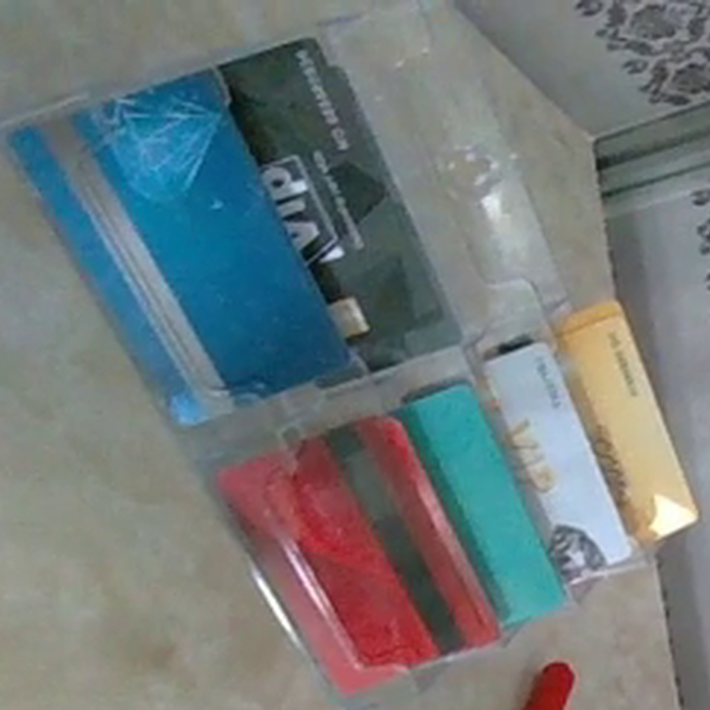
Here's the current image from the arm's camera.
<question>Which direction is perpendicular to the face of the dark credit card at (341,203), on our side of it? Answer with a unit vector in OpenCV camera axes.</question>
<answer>x=-0.02, y=0.16, z=-0.99</answer>
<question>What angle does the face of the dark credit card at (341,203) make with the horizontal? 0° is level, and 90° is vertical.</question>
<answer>62°</answer>
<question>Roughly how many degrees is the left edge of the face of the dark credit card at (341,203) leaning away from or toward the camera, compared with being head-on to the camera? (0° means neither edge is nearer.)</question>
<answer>1° away</answer>
